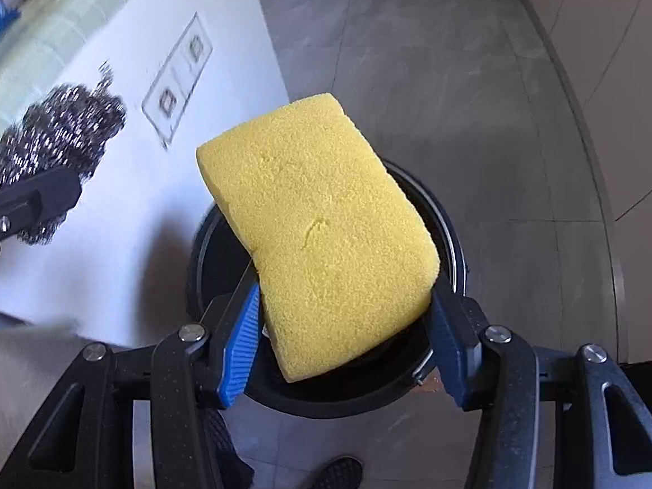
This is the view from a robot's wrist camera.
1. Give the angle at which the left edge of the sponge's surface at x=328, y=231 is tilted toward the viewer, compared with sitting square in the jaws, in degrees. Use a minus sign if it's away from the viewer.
-3
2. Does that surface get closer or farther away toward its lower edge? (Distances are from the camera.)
closer
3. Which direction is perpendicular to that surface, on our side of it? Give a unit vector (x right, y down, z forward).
(-0.09, -0.35, -0.93)
